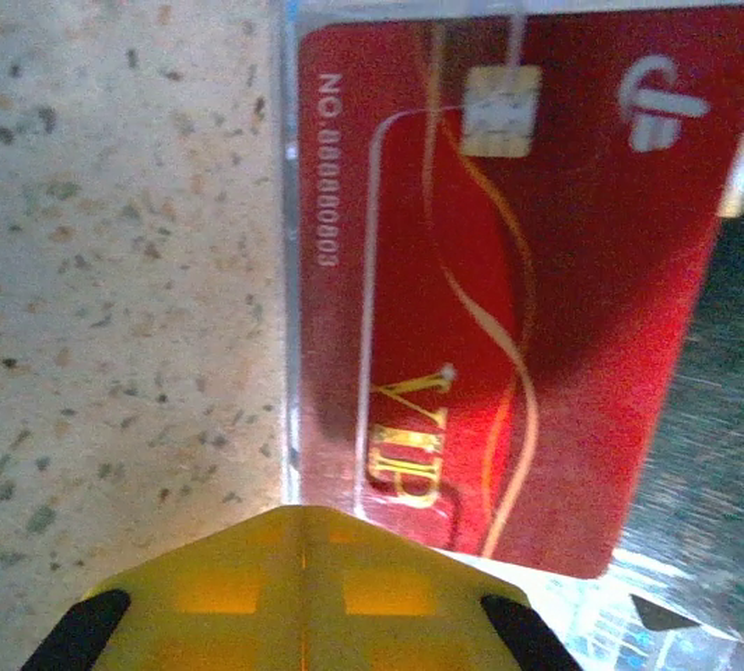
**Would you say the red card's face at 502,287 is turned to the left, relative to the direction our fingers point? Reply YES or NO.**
YES

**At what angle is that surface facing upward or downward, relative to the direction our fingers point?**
Up by 2°

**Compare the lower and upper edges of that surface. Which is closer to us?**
Upper

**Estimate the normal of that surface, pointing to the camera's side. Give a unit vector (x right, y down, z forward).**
x=-0.16, y=0.41, z=-0.90

